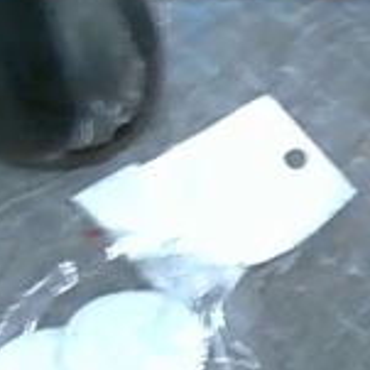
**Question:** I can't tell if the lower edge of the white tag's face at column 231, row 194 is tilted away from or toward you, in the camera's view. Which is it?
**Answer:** toward

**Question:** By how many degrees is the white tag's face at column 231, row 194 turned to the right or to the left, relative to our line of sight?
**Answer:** left by 6 degrees

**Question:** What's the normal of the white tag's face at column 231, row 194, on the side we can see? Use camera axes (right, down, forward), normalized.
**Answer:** x=-0.13, y=-0.49, z=-0.86

